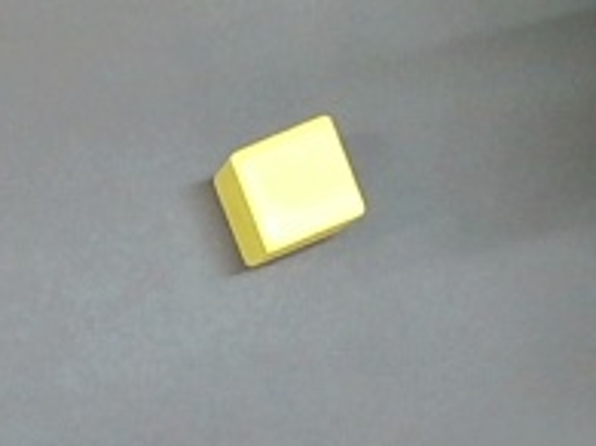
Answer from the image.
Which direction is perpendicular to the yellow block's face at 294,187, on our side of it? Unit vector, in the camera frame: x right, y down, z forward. [0.25, -0.15, -0.96]
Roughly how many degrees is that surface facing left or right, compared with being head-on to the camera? 14° right
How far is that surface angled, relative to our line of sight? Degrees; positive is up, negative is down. 11
